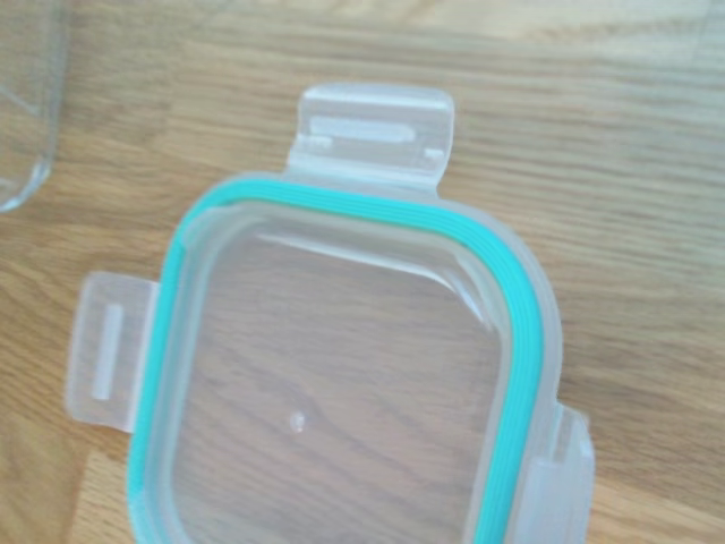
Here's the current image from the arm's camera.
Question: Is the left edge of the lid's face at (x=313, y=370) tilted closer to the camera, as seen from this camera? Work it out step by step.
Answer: Normal (right, down, forward): (-0.38, -0.01, -0.93)
Result: No

